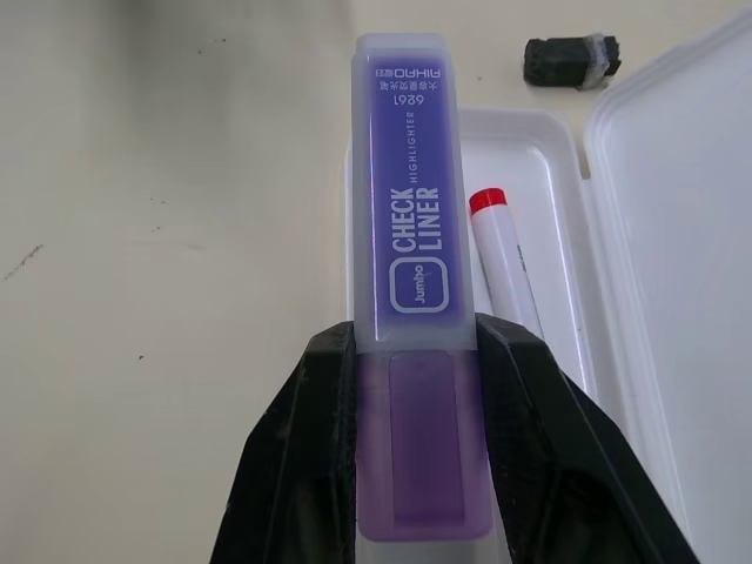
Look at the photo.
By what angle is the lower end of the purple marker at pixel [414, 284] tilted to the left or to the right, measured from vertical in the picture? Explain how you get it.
Ends: lower [427, 540]; upper [399, 31]
Result: 3 deg right

